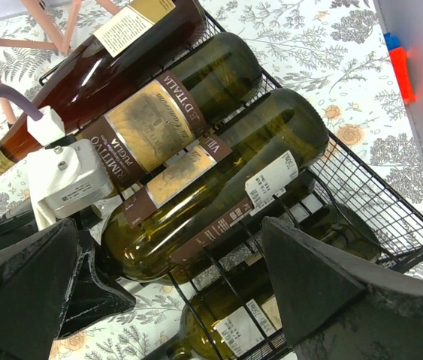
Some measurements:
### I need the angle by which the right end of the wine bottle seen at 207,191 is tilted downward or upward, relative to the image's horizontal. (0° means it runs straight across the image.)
Up by 40 deg.

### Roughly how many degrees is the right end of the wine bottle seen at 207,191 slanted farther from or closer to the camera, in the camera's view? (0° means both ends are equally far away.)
Farther by 4 deg.

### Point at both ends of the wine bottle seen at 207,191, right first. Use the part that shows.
310,105 and 110,272

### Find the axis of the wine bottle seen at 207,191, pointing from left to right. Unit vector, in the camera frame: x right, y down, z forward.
(0.76, -0.64, 0.09)

